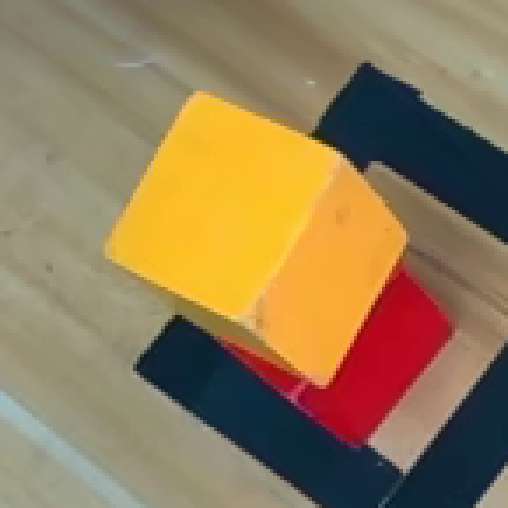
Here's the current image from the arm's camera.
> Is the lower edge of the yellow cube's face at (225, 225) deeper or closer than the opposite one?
Closer
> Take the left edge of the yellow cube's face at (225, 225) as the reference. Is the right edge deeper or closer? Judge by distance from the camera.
Closer
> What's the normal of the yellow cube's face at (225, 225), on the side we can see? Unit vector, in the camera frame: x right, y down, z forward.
(-0.43, -0.38, -0.82)
